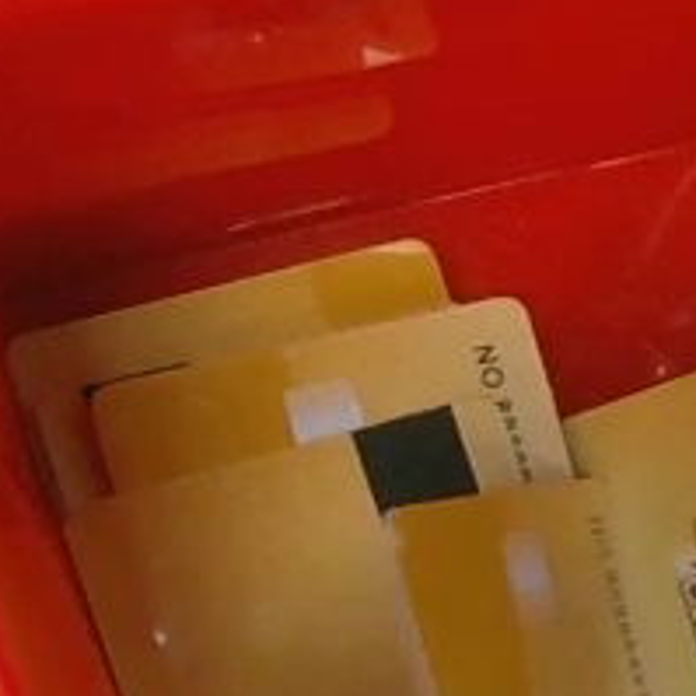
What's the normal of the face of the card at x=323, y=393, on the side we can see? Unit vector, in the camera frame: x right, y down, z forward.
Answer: [-0.05, -0.22, -0.97]
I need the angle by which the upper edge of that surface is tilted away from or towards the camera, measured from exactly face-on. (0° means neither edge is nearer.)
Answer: away by 11°
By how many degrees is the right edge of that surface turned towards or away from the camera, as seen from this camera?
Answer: towards by 4°
